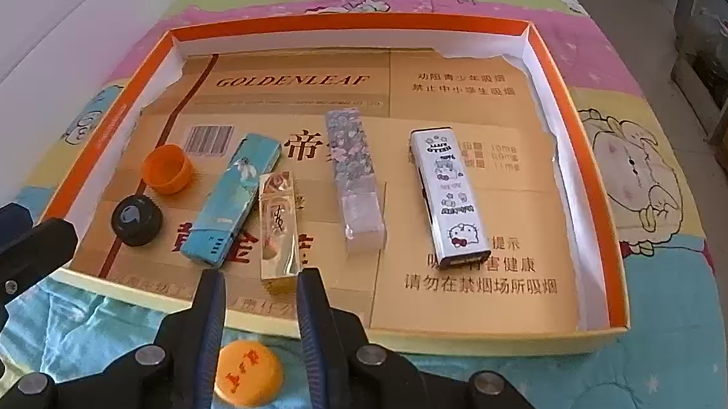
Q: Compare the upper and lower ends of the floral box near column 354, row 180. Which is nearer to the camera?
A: Lower.
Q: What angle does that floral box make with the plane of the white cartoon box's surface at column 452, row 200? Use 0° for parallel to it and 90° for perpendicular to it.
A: 1°.
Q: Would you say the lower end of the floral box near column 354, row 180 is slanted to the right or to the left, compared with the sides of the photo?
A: Right.
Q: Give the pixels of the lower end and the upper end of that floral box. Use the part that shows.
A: column 366, row 253 and column 341, row 108
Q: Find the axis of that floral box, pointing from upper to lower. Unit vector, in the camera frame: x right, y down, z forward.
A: (0.15, 0.85, -0.51)
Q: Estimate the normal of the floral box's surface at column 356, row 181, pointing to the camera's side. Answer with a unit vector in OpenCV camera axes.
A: (-0.14, -0.50, -0.86)
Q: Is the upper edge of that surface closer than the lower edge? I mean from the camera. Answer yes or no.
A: No.
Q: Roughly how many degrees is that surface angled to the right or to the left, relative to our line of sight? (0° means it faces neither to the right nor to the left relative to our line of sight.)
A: 11° left.
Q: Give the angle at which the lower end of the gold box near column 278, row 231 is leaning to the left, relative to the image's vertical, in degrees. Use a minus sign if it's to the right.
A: -3
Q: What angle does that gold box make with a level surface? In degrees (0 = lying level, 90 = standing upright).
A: 0°.
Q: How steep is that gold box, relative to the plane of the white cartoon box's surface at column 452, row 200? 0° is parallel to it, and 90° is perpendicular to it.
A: 4°.
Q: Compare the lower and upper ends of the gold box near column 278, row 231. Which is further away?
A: Upper.
